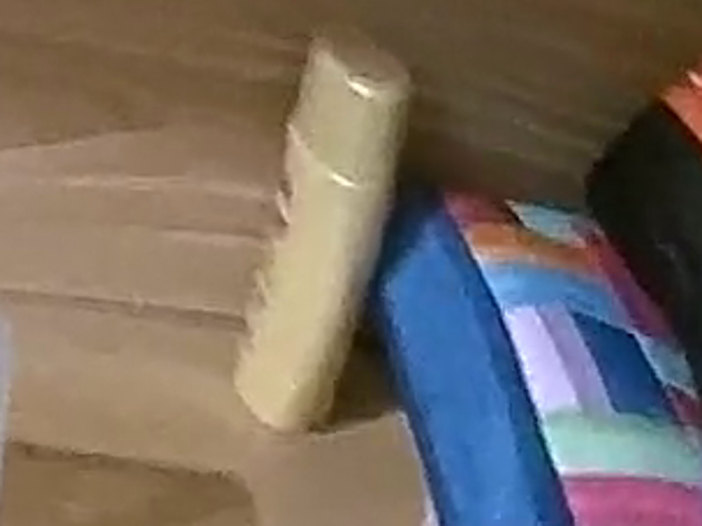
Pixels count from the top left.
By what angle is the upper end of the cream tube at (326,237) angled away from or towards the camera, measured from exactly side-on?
29 degrees towards
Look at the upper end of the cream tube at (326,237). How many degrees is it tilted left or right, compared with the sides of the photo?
12 degrees right
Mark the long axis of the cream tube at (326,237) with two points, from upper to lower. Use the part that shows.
(365,40) and (279,433)
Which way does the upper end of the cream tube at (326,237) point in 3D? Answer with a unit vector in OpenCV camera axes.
[0.22, -0.85, -0.48]
